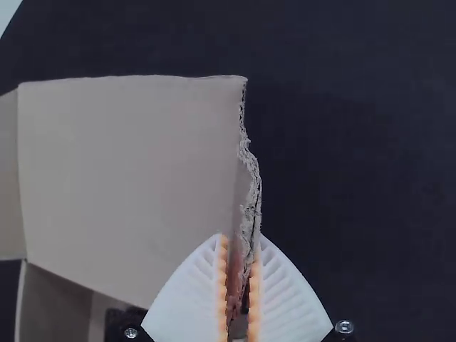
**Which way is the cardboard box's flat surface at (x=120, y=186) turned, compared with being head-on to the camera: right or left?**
Left

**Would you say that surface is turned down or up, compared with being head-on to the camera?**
Down

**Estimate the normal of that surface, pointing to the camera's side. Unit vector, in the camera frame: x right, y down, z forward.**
x=-0.39, y=0.11, z=-0.92

